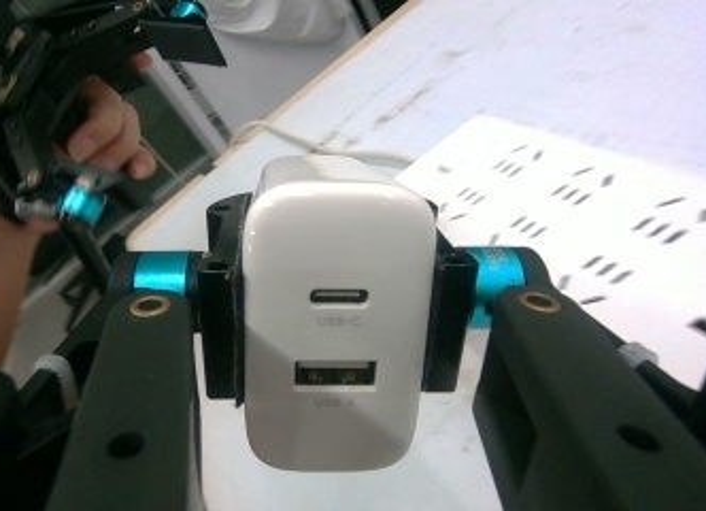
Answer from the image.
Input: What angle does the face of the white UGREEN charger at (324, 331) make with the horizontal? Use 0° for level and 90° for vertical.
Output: 69°
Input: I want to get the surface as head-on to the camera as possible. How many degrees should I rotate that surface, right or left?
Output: Turn it 4° left
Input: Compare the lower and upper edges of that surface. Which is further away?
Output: Lower
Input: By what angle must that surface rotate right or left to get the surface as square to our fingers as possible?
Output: Turn it 2° right
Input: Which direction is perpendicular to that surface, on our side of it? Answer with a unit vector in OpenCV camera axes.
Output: x=0.13, y=0.26, z=-0.96
